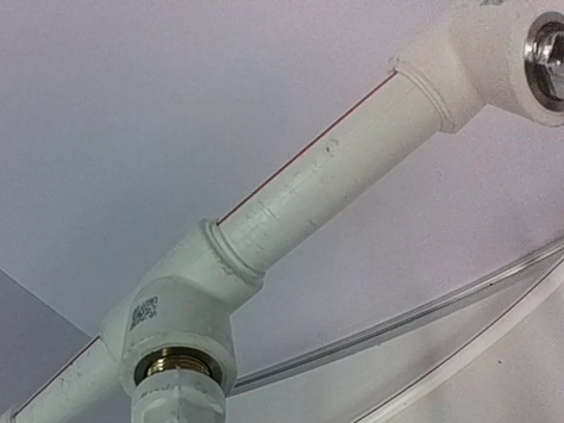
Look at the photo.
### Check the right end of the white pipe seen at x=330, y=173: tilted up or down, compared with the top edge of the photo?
Up.

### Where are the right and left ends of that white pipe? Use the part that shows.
x=425, y=94 and x=236, y=251

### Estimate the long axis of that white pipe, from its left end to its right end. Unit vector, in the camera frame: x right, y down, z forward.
[0.76, -0.63, -0.16]

